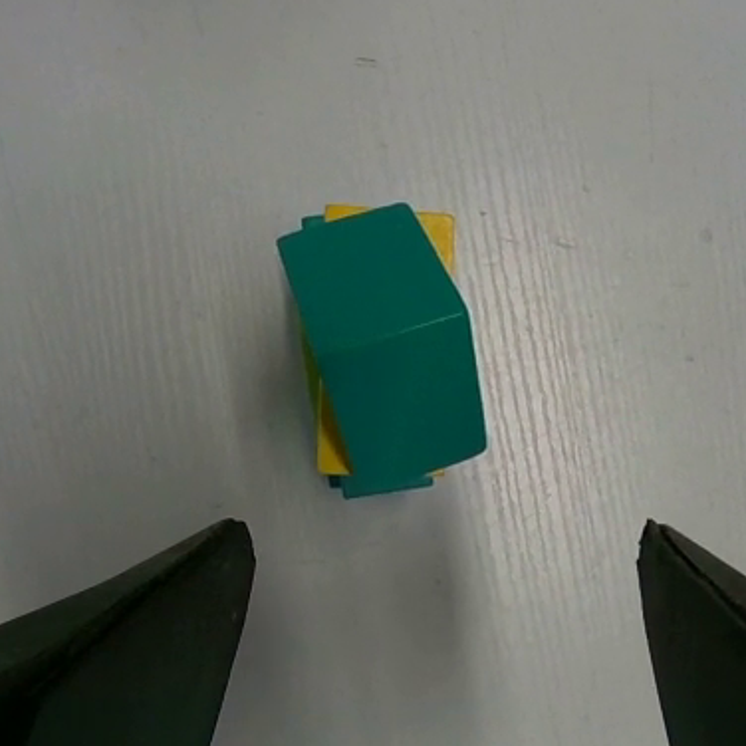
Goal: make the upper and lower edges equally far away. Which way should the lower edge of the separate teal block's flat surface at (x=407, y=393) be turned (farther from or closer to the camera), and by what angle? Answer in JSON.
{"turn": "closer", "degrees": 38}
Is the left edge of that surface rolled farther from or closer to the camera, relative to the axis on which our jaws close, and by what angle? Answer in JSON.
{"direction": "closer", "degrees": 13}
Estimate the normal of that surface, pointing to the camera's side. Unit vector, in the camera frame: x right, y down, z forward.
[0.12, 0.58, -0.80]
